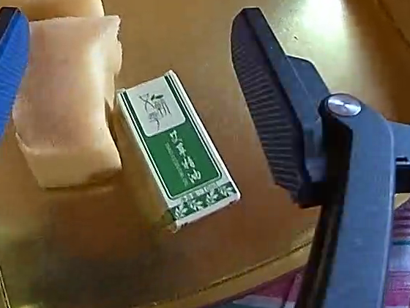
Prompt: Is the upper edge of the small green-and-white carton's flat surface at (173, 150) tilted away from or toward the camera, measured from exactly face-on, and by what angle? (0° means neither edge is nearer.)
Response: 14 degrees away from the camera.

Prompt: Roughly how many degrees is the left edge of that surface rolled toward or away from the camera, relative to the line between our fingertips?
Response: 1 degree away from the camera.

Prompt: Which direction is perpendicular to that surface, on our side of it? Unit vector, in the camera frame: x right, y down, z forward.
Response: [0.15, -0.23, -0.96]

